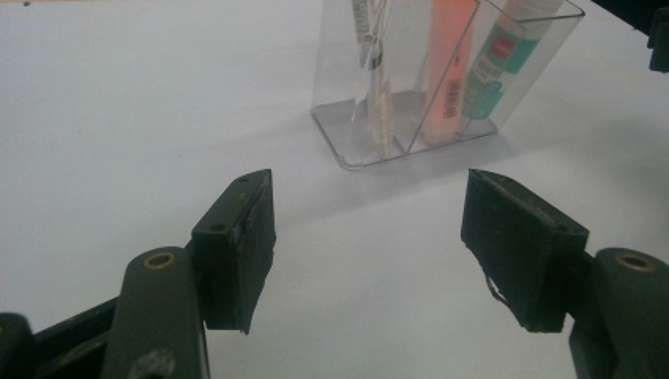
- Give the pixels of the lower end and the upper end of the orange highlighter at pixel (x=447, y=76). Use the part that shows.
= (x=441, y=144) and (x=453, y=0)
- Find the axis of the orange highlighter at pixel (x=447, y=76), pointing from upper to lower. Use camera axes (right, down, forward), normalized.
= [0.23, 0.43, 0.88]
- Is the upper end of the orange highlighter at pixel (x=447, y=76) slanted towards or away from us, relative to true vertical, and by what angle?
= towards us by 21 deg
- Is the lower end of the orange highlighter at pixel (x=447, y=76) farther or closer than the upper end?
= farther
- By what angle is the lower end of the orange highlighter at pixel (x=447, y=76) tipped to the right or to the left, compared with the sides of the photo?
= to the left by 5 deg
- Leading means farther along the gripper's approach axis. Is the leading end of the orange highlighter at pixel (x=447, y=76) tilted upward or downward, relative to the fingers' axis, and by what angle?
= downward by 43 deg
